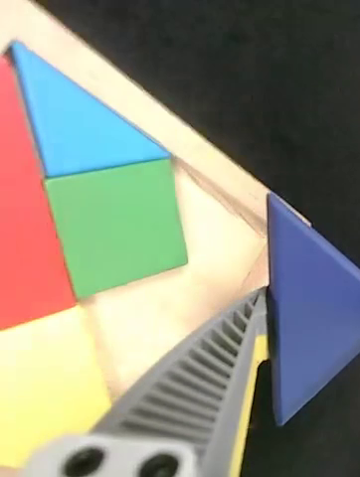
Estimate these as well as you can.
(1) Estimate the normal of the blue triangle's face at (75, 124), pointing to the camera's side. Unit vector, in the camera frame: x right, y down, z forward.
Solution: [0.38, 0.13, -0.92]
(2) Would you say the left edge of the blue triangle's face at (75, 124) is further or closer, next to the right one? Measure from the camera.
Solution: Closer
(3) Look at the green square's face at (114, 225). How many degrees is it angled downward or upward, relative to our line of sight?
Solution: 6 deg downward
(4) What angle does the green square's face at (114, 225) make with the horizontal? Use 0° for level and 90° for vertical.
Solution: 0 deg
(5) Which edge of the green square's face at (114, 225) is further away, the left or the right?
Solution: The right edge
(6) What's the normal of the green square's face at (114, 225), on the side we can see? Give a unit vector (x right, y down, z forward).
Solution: [0.37, 0.13, -0.92]
